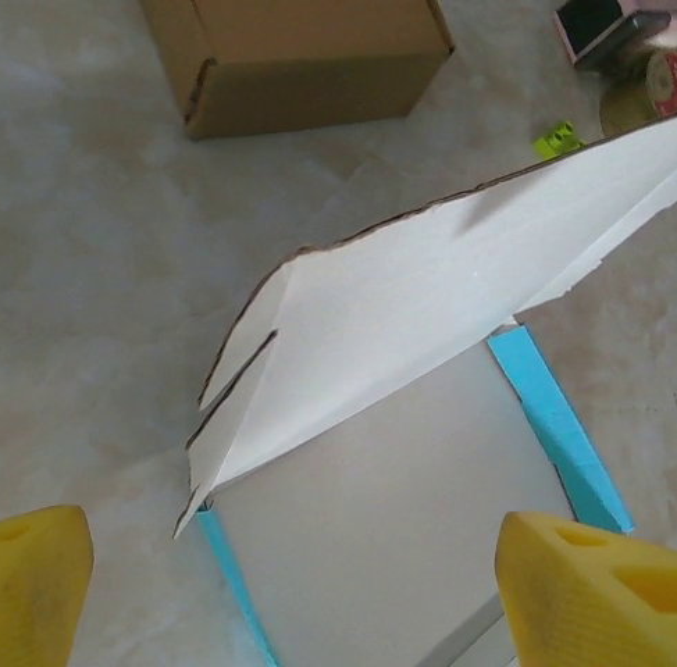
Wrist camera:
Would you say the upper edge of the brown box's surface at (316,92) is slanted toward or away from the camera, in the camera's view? toward
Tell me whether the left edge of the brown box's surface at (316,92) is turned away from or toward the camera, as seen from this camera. toward
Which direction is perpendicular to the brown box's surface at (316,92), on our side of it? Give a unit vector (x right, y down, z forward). x=0.41, y=0.88, z=-0.22
